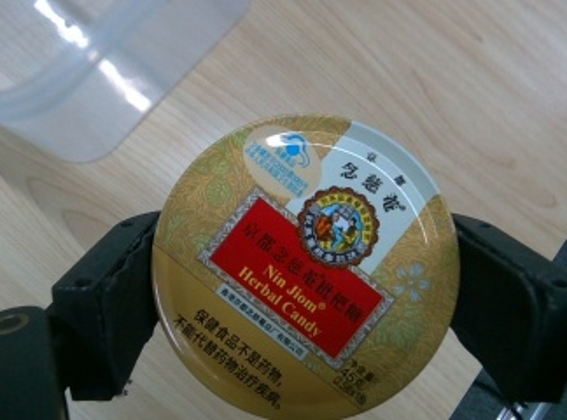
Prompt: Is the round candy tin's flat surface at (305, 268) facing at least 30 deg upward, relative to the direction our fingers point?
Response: nope

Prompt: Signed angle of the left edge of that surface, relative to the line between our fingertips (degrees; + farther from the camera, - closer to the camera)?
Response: 0

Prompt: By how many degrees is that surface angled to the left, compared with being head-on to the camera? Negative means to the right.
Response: -6

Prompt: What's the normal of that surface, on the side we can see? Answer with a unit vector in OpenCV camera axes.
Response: [0.05, -0.01, -1.00]

